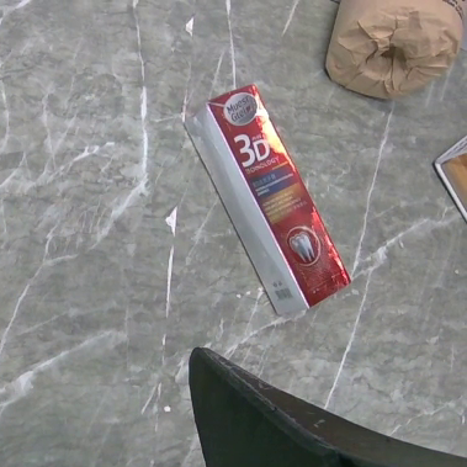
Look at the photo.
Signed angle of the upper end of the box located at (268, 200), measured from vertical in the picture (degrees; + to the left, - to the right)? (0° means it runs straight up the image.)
26
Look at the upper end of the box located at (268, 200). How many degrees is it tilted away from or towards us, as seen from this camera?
away by 2 degrees
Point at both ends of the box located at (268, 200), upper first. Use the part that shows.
(217, 96) and (317, 305)
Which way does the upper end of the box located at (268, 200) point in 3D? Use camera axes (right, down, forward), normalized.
[-0.43, -0.90, 0.01]
